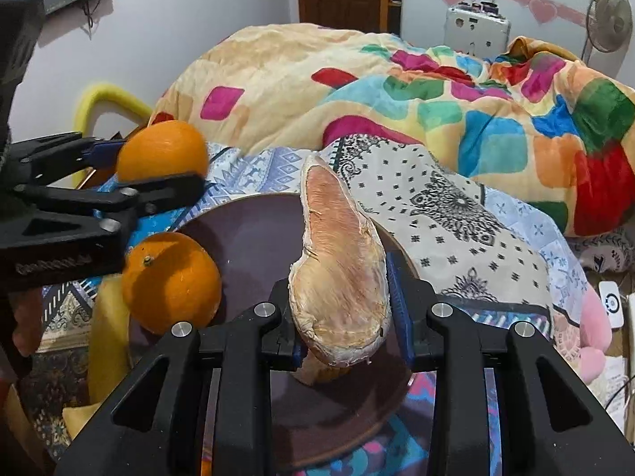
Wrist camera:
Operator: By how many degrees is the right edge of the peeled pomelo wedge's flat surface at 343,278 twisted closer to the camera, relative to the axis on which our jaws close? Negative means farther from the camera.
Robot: -28
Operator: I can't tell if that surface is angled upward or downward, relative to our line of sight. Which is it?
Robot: up
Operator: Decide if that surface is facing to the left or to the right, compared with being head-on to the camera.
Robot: right
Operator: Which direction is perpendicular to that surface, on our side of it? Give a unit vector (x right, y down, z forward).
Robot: x=0.40, y=-0.55, z=-0.73
